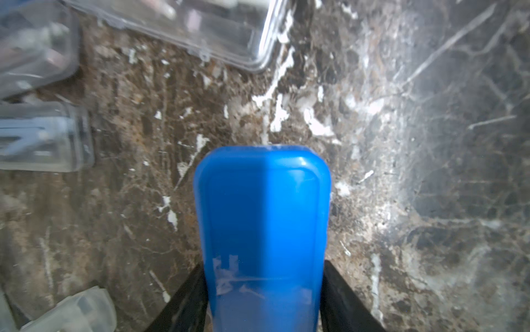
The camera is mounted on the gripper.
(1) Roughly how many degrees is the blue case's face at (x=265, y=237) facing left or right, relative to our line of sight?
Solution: right by 1 deg
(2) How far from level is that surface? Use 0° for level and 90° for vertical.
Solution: 14 deg
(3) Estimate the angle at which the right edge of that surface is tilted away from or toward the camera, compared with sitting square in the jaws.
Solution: 0 deg
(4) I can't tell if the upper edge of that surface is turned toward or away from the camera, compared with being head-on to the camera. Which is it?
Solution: toward
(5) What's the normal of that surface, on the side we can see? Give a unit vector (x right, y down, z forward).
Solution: x=0.02, y=0.27, z=-0.96
